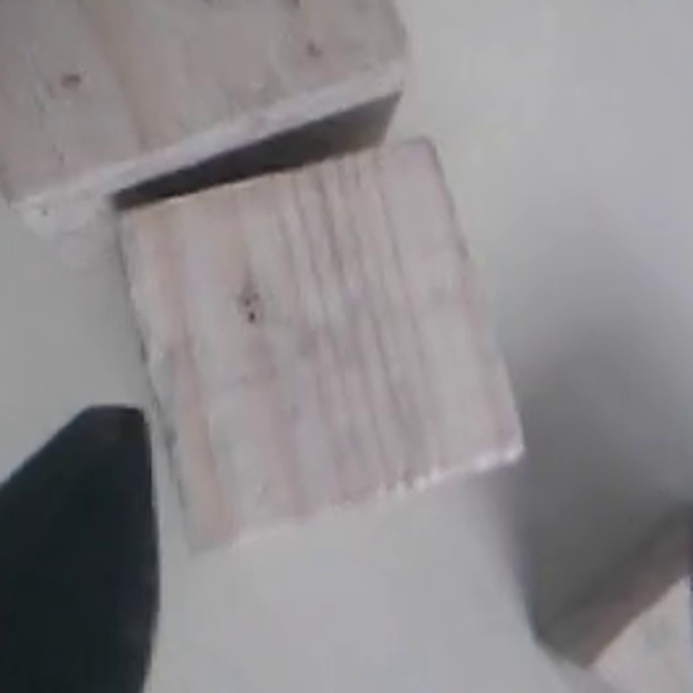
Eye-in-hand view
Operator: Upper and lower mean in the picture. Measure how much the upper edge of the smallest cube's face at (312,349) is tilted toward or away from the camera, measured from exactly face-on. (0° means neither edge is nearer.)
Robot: Away from the camera by 4°.
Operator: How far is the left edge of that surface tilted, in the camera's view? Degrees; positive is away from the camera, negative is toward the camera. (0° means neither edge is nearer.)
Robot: -1
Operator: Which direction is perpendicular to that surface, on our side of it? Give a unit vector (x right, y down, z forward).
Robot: x=0.04, y=-0.07, z=-1.00
